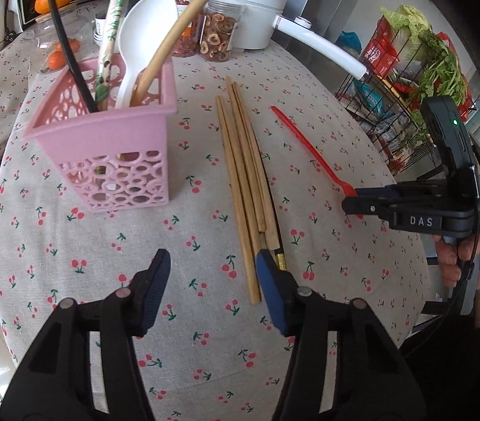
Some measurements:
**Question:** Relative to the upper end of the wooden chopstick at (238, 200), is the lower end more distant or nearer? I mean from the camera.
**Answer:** Nearer.

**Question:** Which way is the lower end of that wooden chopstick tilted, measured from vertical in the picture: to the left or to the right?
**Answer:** To the right.

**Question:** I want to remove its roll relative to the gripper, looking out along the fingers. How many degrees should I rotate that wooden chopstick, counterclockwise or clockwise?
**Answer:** Turn it 8° clockwise.

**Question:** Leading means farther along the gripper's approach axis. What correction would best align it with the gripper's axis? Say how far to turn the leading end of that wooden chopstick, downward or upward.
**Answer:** Turn it 50° downward.

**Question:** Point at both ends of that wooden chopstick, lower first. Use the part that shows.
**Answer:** (254, 304) and (216, 96)

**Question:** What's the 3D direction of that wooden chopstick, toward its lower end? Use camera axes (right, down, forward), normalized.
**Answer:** (0.16, 0.92, -0.36)

